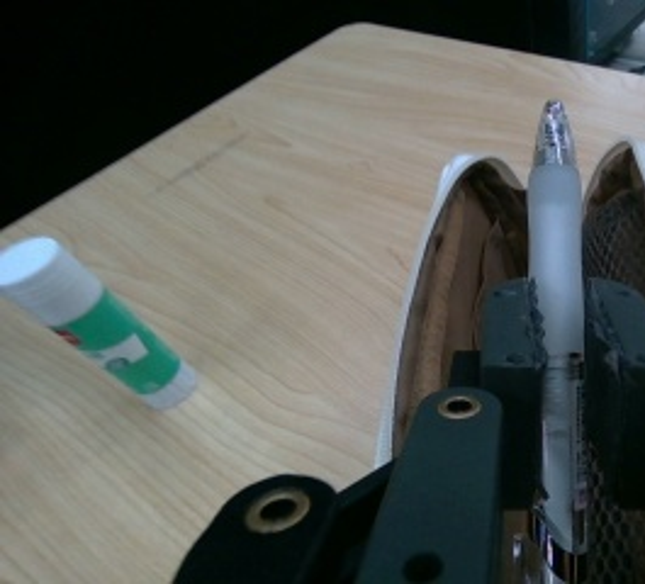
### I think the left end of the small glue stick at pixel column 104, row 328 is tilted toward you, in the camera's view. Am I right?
yes

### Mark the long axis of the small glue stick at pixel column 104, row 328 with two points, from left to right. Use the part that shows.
column 13, row 245 and column 181, row 400

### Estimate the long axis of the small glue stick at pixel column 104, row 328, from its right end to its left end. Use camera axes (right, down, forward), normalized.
[-0.33, -0.67, -0.67]

